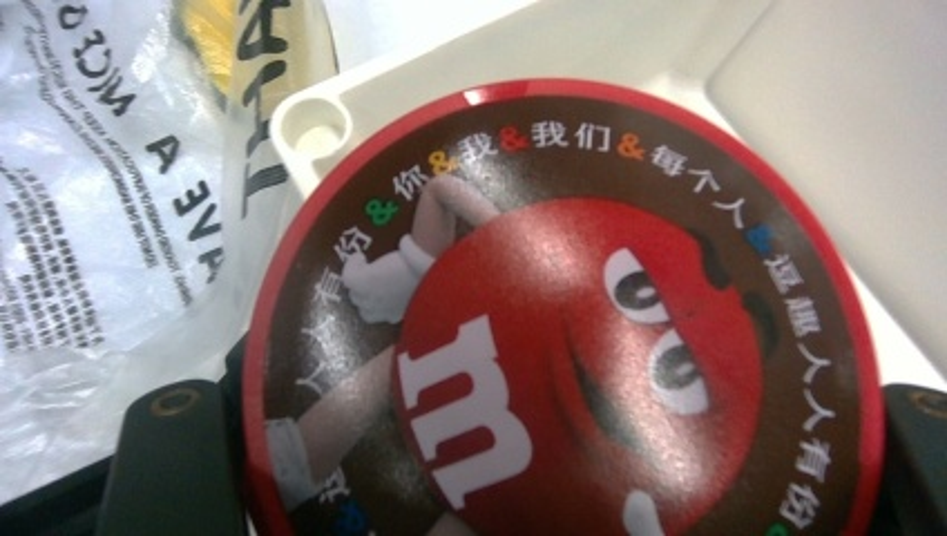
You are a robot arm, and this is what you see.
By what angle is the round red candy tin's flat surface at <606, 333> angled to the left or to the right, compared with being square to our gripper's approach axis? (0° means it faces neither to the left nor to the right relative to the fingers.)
2 deg left
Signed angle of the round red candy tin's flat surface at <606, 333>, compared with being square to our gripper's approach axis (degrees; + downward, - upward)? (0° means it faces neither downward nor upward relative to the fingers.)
-30
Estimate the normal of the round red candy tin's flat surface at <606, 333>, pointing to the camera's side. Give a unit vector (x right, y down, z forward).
(-0.02, -0.21, -0.98)
